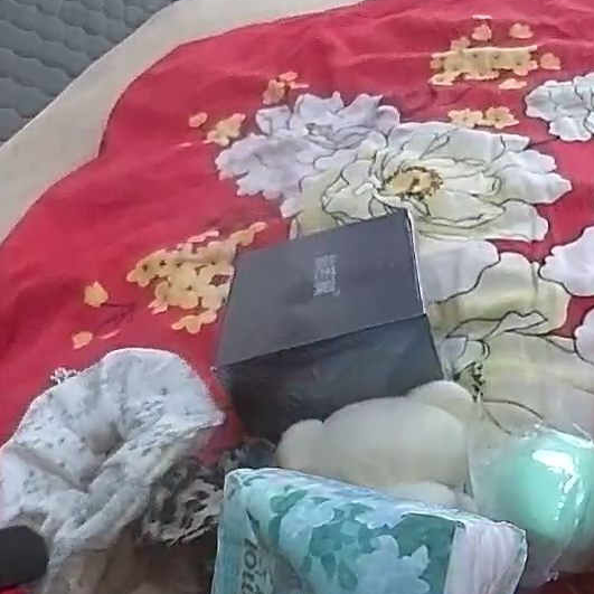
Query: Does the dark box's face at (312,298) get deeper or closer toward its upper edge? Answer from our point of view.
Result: Deeper.
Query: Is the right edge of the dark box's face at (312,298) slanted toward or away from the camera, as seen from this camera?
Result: Toward the camera.
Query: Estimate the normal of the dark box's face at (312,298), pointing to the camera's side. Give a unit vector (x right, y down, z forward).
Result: [-0.33, -0.77, -0.54]
